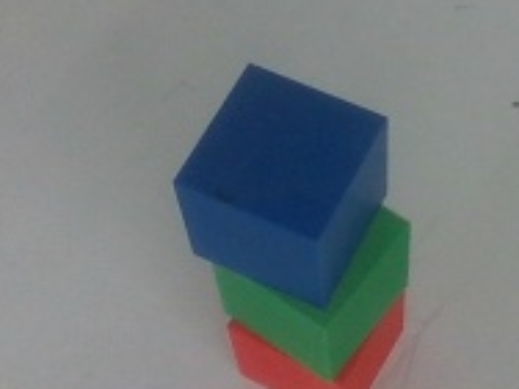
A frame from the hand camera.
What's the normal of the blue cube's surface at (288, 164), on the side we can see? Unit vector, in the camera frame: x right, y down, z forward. x=-0.14, y=-0.50, z=-0.86
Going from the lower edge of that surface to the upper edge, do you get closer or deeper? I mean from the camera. Deeper
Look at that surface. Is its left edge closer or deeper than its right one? Deeper
